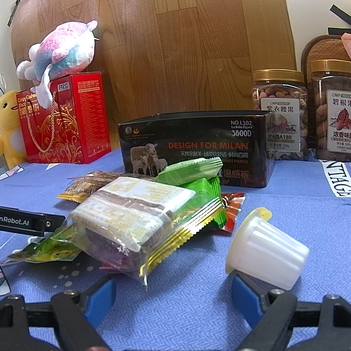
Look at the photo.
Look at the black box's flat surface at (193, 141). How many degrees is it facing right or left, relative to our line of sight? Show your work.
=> Normal (right, down, forward): [-0.44, 0.31, -0.84]
Result: 23 deg left
